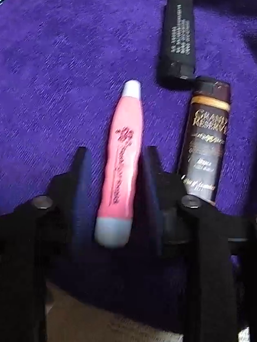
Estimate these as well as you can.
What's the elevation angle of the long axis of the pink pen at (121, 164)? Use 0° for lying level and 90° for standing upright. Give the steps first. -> Ends: upper (133, 80); lower (108, 247)
Axis, lower to upper (right, down, forward): [0.13, -0.97, 0.22]
Up: [0.01, -0.24, -0.97]
Result: 2°
